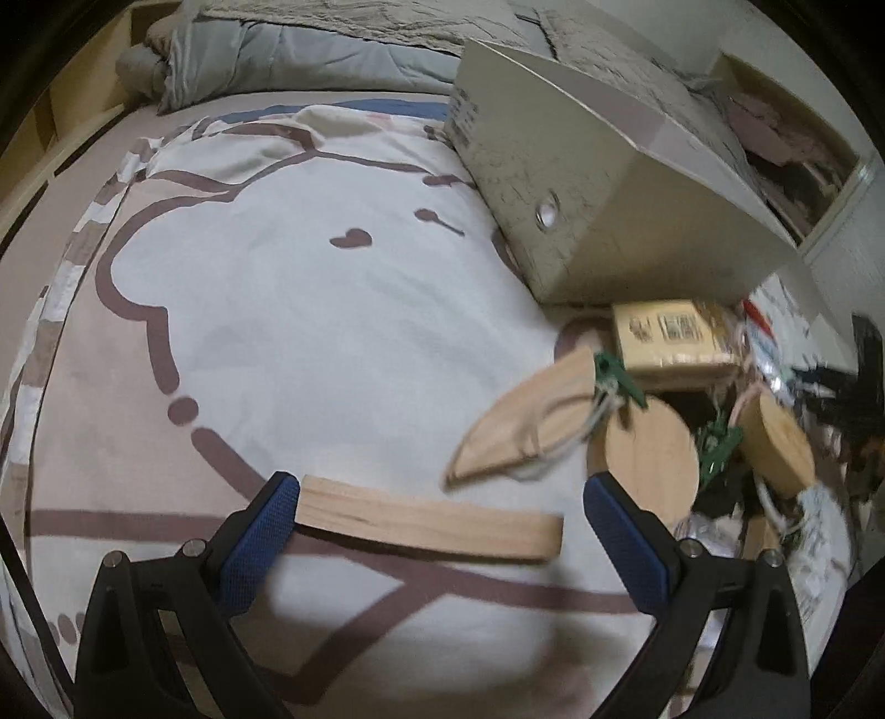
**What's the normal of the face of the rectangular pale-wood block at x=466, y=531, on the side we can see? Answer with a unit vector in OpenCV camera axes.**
(0.22, -0.48, -0.85)

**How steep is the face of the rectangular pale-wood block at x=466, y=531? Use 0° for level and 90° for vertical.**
6 degrees

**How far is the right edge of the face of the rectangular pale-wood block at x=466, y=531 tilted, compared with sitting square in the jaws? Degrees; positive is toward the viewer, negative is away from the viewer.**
-11

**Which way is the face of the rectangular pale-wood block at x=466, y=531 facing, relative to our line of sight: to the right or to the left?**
Right

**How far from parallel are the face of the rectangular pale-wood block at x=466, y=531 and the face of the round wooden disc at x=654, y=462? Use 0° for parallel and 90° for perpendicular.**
4 degrees

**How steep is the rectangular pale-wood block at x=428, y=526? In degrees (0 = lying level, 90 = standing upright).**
4 degrees

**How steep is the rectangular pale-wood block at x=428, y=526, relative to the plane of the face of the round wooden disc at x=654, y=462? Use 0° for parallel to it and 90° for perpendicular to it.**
3 degrees

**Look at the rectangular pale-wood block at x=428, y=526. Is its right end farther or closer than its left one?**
Farther

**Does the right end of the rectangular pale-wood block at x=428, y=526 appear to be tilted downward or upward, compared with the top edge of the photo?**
Down

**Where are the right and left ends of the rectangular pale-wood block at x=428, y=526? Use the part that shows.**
x=561, y=539 and x=297, y=497

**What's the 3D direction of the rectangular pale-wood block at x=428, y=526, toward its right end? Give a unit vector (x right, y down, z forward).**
(0.97, 0.22, 0.10)

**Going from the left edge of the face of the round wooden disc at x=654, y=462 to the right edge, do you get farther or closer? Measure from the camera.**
Farther

